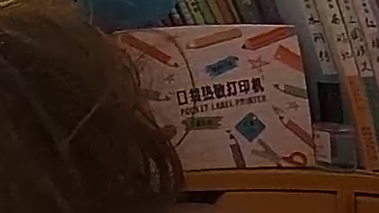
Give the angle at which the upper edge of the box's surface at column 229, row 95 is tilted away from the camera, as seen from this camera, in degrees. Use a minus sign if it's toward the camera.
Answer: 2
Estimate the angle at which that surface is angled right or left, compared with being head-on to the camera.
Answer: Right by 13°
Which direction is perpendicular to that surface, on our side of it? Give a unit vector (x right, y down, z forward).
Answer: [0.18, -0.02, -0.98]
